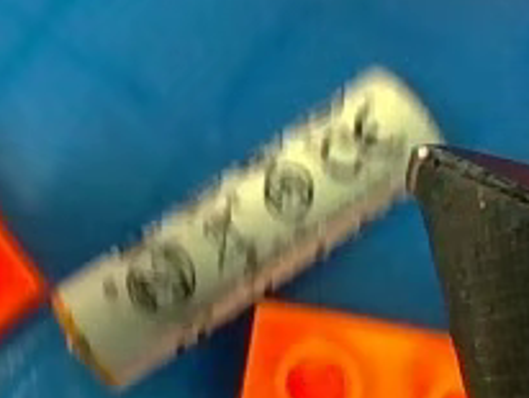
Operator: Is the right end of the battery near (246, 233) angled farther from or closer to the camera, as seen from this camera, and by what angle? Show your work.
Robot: Ends: right (420, 101); left (78, 358)
Axis, left to right (right, down, forward): x=0.78, y=-0.61, z=0.14
Result: farther from the camera by 6 degrees
